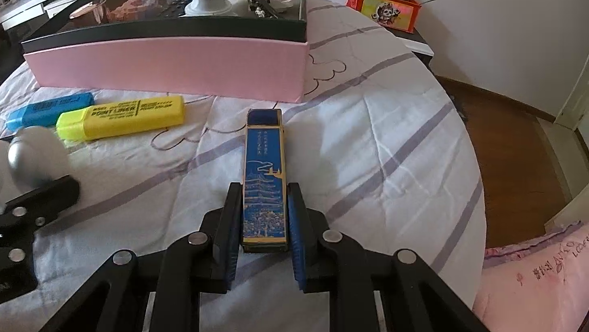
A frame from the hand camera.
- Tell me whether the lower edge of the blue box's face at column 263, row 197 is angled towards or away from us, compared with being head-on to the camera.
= Towards.
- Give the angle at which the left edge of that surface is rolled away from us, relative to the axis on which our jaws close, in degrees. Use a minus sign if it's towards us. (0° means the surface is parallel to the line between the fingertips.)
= 0
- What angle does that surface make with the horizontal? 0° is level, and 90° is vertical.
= 2°.
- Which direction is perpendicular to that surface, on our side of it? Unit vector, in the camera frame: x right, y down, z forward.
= x=0.11, y=-0.54, z=-0.83
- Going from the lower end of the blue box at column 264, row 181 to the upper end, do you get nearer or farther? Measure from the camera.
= Farther.
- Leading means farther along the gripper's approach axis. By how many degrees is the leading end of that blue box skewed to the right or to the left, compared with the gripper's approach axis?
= 1° left.
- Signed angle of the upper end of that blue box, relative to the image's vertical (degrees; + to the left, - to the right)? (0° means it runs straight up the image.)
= 1
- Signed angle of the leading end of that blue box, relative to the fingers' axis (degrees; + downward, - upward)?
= -34
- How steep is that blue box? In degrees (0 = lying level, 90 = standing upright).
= 1°.
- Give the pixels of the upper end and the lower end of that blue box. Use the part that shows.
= column 263, row 109 and column 266, row 252
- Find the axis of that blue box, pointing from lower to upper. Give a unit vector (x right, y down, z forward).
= x=-0.09, y=-0.84, z=0.54
